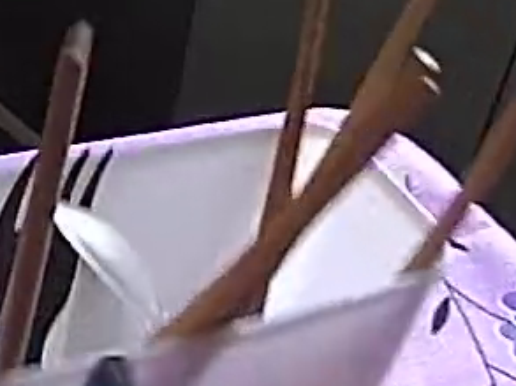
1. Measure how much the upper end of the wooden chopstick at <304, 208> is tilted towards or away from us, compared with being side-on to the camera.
Towards us by 23 degrees.
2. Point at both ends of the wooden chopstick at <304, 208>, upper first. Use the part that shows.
<429, 56> and <174, 354>
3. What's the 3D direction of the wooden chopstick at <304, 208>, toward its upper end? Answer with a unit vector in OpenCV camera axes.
(0.59, -0.70, -0.39)
